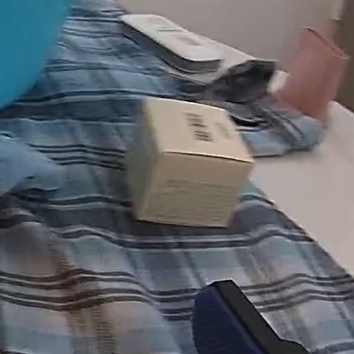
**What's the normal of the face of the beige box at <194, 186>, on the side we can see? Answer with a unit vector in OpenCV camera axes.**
[0.24, 0.56, -0.79]

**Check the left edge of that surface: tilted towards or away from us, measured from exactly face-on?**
towards

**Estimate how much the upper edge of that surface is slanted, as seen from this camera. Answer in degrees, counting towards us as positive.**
36

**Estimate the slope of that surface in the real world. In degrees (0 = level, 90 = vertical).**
86 deg

